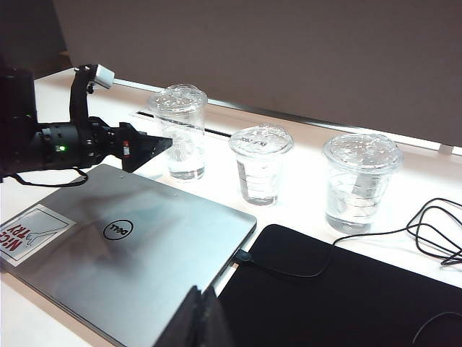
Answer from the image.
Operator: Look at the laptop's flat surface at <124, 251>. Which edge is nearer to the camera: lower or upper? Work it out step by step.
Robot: Normal (right, down, forward): (-0.04, -0.82, -0.57)
Result: Lower.
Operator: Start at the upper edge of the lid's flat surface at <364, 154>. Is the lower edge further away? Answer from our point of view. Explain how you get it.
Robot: Normal (right, down, forward): (-0.08, -0.78, -0.62)
Result: No.
